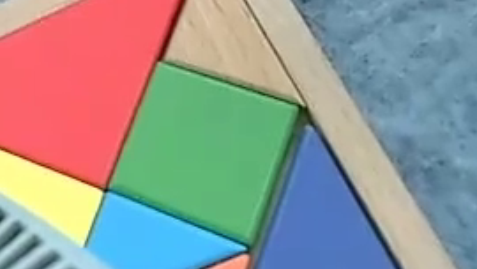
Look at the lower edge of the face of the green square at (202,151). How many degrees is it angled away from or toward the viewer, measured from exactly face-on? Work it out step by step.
Normal (right, down, forward): [0.07, -0.23, -0.97]
Result: 12° toward
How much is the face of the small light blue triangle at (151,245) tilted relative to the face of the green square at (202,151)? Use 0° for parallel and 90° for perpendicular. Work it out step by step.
Normal (right, down, forward): [0.07, -0.22, -0.97]
Other normal: [0.07, -0.23, -0.97]
Result: 0°
